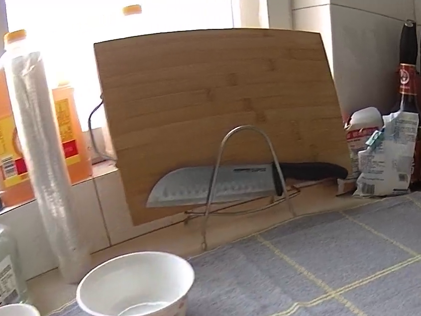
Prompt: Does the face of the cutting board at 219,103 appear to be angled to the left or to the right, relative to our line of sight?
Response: right

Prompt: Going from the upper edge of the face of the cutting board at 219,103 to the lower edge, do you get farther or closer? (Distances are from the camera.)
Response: closer

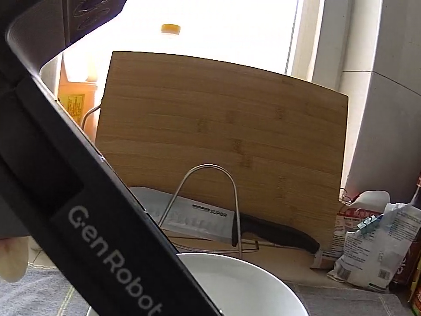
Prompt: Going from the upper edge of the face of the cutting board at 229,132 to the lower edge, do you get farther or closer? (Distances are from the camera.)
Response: closer

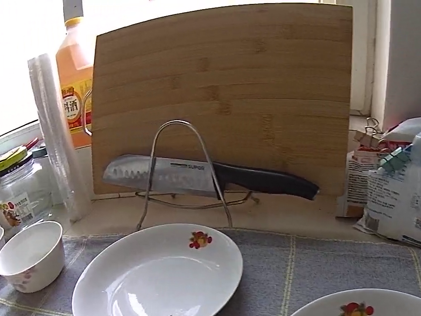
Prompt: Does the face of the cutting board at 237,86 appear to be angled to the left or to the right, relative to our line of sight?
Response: left

